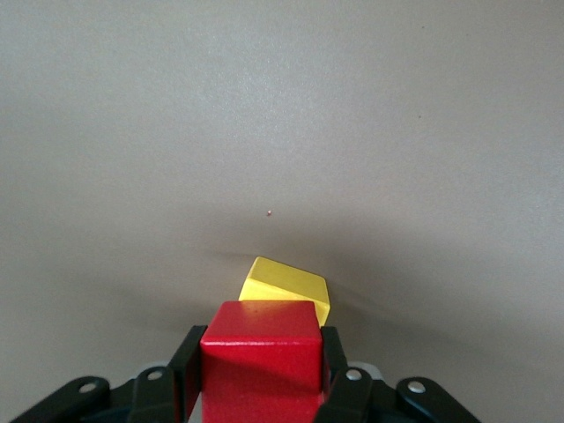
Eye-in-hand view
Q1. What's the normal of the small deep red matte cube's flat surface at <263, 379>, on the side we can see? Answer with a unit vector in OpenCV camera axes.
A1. (0.00, 0.04, -1.00)

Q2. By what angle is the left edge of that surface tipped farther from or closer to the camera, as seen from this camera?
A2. 3 deg farther from the camera.

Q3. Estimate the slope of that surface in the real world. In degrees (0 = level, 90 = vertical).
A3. 6 deg.

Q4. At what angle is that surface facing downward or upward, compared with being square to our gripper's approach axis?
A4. 2 deg upward.

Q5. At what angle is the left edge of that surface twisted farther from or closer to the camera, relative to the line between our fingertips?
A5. 0 deg.

